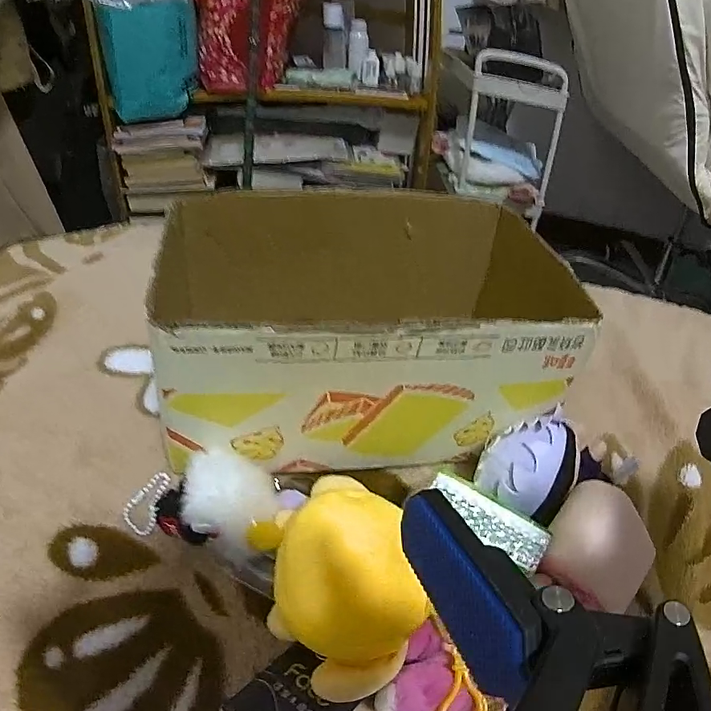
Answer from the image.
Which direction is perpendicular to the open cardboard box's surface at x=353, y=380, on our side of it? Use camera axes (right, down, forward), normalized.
[0.19, 0.69, -0.70]

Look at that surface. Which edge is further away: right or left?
Right

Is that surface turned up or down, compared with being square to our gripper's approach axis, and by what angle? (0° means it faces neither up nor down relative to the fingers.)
28 degrees down

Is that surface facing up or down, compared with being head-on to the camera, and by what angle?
47 degrees down

